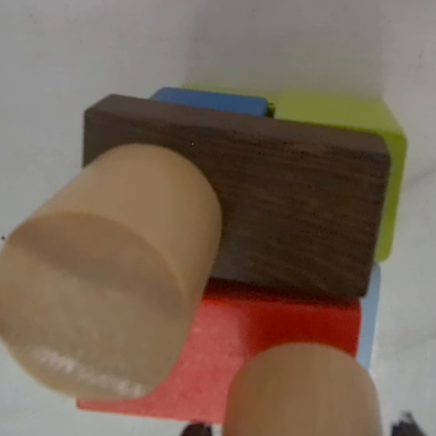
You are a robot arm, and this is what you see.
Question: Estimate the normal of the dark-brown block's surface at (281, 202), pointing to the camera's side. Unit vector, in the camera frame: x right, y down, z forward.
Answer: (-0.17, 0.38, -0.91)

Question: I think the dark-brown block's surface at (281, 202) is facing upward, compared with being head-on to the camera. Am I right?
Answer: no

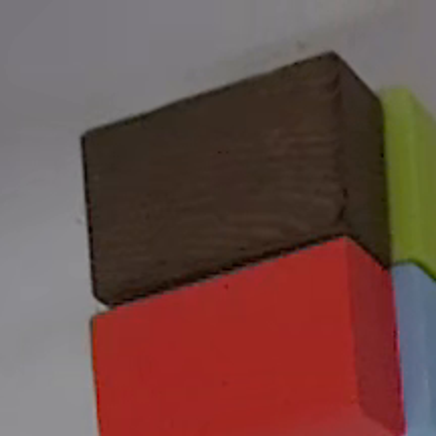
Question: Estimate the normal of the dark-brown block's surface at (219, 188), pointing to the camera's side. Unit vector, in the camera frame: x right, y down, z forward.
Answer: (-0.62, -0.39, -0.68)

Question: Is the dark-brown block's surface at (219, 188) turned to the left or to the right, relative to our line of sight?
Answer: to the left

